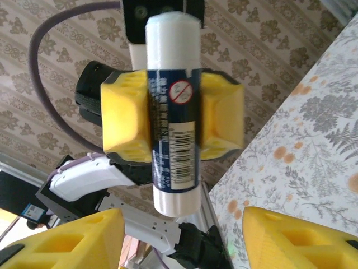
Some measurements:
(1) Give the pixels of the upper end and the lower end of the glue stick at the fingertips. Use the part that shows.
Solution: (173, 12) and (174, 217)
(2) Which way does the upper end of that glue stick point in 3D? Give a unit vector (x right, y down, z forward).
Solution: [0.00, -0.98, -0.21]
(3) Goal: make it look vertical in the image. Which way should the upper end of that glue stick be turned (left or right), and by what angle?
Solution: 0°
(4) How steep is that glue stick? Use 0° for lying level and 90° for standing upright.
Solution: 34°
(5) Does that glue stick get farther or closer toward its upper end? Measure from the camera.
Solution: closer
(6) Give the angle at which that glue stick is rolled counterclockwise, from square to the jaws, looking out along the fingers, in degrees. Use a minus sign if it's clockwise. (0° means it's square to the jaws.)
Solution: -1
